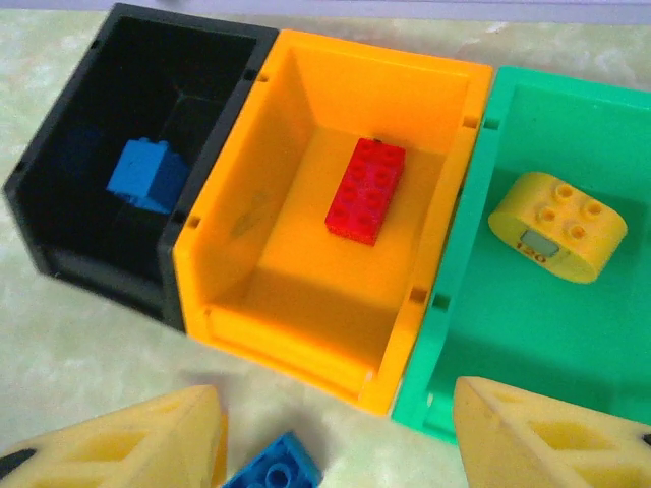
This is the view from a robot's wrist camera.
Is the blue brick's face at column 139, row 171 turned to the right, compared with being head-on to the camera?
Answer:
no
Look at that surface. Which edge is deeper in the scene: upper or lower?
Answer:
upper
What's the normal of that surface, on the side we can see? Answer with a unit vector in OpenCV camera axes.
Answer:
(-0.13, -0.29, -0.95)
